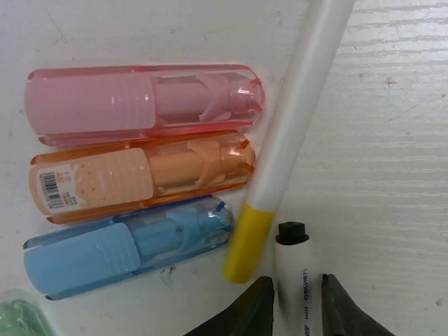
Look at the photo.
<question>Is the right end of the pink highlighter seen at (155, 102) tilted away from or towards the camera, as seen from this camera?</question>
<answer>towards</answer>
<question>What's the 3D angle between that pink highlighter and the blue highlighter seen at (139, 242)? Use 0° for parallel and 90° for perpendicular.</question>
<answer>13°</answer>
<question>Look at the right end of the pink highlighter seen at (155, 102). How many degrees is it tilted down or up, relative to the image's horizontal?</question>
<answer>up by 5°</answer>
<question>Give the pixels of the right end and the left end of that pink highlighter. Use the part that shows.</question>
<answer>(263, 93) and (25, 112)</answer>
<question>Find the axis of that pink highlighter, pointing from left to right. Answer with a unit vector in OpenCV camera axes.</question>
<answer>[0.97, -0.08, -0.25]</answer>
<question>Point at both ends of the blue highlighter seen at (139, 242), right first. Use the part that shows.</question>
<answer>(231, 214) and (28, 276)</answer>
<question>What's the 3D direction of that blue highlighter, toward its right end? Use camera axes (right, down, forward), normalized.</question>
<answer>[0.92, -0.31, -0.25]</answer>
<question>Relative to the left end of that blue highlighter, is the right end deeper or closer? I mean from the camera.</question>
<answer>closer</answer>
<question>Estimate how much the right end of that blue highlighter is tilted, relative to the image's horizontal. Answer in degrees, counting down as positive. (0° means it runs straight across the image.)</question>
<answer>-17</answer>
